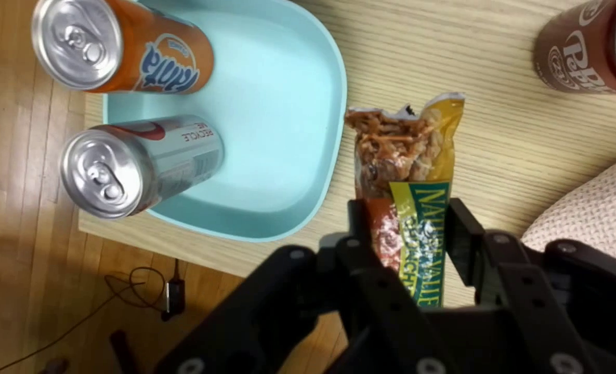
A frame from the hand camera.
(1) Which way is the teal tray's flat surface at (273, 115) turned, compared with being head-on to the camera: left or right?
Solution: left
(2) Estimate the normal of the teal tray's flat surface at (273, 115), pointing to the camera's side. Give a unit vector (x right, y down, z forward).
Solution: (-0.19, 0.26, -0.95)
